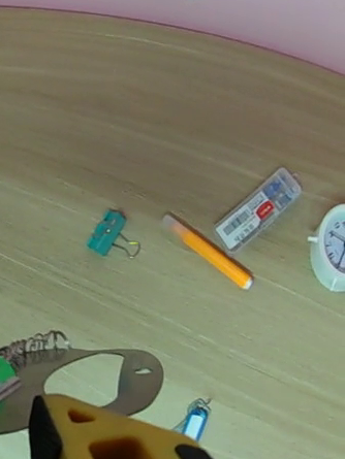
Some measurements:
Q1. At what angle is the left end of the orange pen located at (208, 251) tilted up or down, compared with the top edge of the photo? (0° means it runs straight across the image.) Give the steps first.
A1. Ends: left (163, 217); right (251, 285)
Result: 38° up

